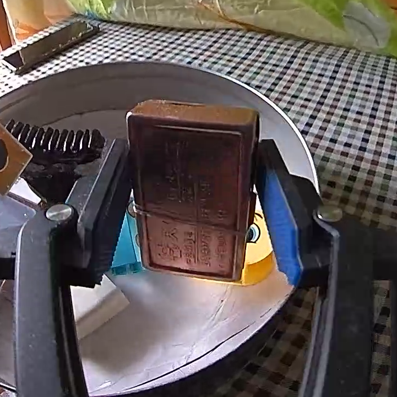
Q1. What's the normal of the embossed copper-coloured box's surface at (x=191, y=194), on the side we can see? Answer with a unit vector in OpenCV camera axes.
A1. [-0.19, 0.54, -0.82]

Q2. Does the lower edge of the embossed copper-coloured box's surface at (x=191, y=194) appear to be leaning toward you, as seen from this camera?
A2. no

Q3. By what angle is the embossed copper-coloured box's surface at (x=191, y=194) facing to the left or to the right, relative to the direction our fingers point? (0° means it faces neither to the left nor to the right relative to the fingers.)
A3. 12° to the left

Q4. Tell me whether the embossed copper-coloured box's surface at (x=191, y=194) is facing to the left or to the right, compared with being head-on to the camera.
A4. to the left

